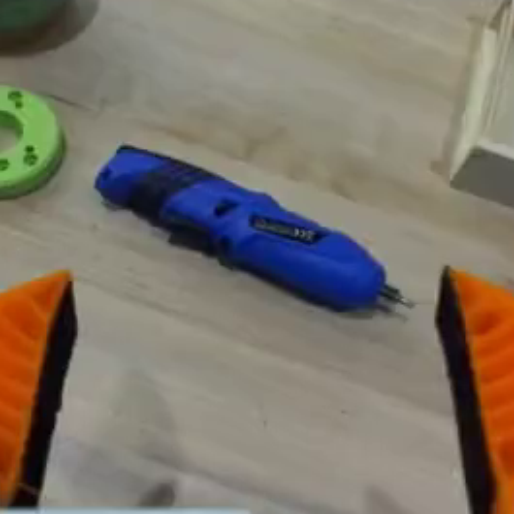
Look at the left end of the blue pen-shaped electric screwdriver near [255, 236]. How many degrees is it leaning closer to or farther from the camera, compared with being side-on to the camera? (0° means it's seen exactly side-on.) farther from the camera by 8°
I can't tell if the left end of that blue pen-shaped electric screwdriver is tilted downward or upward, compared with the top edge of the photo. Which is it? upward
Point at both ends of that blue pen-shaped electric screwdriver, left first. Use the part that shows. [103, 164] and [408, 308]
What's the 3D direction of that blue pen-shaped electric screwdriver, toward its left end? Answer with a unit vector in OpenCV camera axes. (-0.90, -0.43, 0.13)
